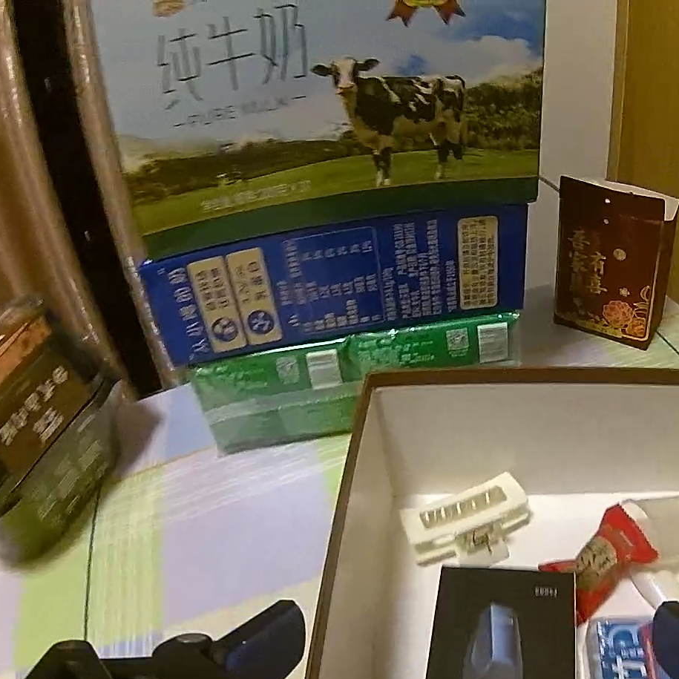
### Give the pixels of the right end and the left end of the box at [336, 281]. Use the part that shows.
[530, 259] and [147, 321]

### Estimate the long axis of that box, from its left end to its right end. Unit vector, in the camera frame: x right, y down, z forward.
(0.98, -0.14, -0.14)

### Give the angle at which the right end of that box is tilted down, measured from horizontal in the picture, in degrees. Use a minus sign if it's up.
-9

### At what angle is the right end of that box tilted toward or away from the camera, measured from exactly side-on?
8° toward the camera

